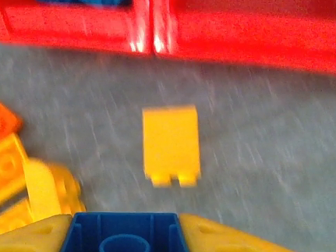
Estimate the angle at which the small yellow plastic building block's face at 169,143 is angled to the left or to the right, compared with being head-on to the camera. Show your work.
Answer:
Normal (right, down, forward): [-0.12, -0.17, -0.98]
Result: left by 7 degrees
